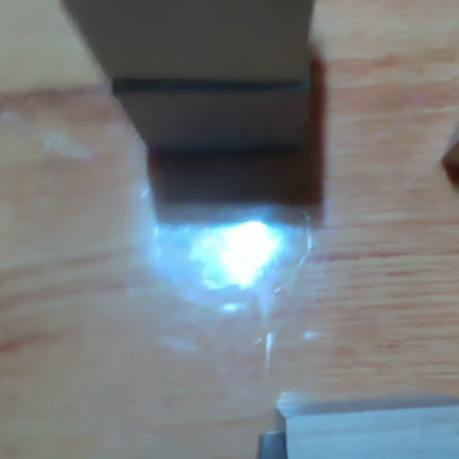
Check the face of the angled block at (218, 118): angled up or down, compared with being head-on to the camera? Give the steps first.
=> Normal (right, down, forward): x=0.02, y=0.98, z=-0.19
Result: down
